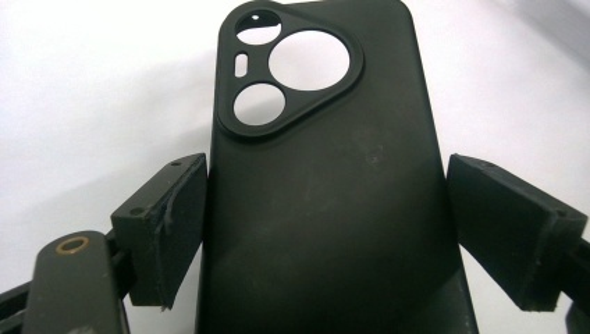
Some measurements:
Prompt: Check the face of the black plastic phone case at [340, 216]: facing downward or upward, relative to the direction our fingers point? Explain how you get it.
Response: Normal (right, down, forward): [-0.10, -0.26, -0.96]
Fingers: [0.00, -0.32, 0.95]
Result: up

